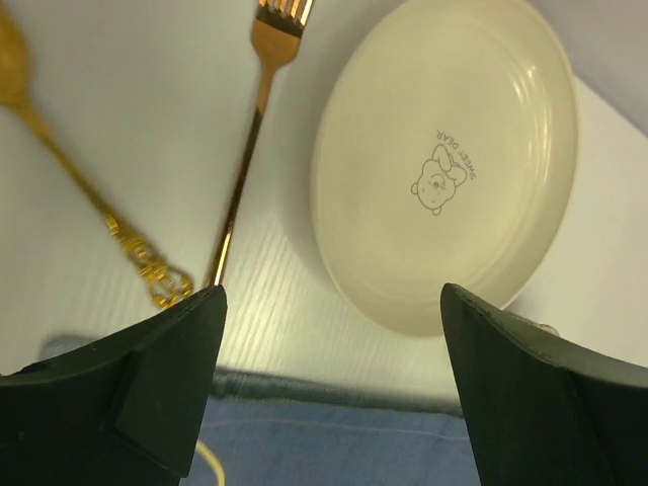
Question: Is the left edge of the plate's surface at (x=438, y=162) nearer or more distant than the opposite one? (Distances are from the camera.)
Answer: nearer

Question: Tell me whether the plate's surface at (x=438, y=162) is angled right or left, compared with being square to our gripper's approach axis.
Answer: right

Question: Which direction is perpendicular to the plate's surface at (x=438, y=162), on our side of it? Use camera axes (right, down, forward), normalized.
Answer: x=0.43, y=0.25, z=-0.87

